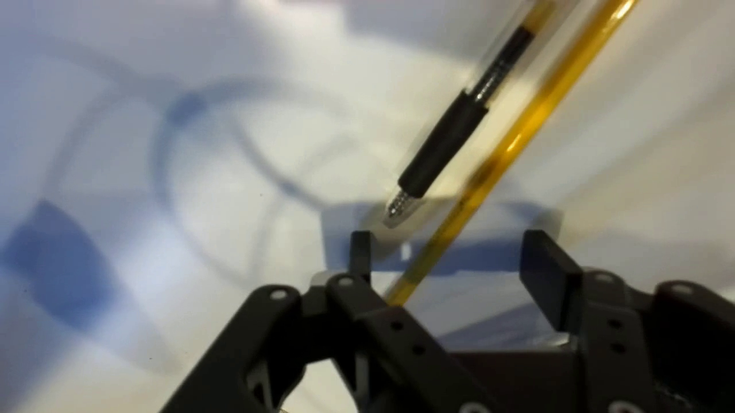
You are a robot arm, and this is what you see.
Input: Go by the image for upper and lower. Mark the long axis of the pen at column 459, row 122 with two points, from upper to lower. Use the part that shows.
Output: column 550, row 0 and column 383, row 223
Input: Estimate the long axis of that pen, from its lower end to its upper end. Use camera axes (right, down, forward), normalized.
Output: x=0.54, y=-0.76, z=-0.36
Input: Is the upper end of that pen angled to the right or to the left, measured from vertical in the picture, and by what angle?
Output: 37° right
